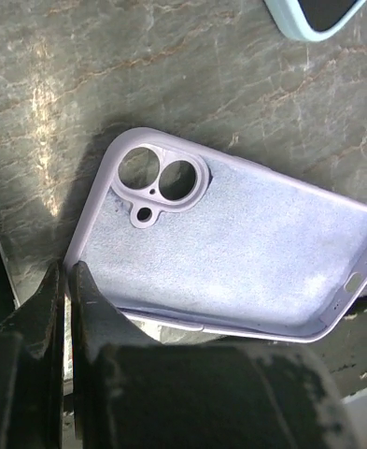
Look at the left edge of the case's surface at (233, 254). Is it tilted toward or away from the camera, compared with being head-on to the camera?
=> toward the camera
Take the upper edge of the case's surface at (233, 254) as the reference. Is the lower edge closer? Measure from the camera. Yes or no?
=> no
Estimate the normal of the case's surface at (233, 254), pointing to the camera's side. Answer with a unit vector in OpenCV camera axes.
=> (0.50, 0.44, -0.74)
